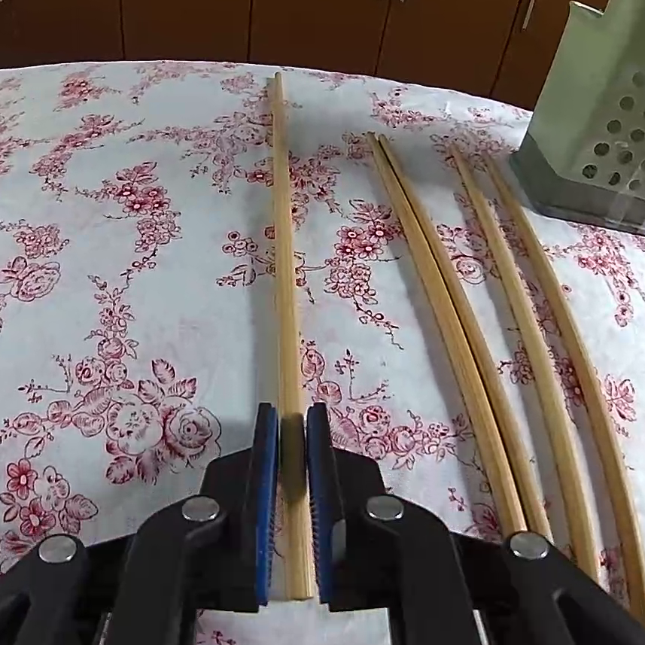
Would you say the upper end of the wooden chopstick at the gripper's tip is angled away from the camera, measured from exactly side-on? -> Yes.
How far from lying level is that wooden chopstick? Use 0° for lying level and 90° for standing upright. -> 0°.
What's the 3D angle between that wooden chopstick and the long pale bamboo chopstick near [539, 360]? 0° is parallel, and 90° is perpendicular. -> 2°.
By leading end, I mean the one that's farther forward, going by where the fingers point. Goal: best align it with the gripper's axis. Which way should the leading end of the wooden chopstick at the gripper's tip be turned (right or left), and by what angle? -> Turn it 3° right.
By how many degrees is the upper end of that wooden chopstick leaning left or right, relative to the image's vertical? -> 2° left.
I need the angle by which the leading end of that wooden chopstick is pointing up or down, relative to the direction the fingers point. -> 36° up.
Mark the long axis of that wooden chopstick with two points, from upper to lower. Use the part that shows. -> [277, 72] and [299, 599]
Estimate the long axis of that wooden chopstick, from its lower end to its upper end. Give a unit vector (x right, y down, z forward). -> x=-0.08, y=-0.81, z=0.58
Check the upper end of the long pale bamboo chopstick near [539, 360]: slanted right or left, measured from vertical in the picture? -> Left.
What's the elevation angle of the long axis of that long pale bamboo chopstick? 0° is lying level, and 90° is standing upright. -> 1°.
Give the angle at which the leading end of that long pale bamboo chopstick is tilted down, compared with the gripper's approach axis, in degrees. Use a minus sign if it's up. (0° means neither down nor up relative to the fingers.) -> -37
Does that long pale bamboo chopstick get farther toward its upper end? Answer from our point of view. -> Yes.
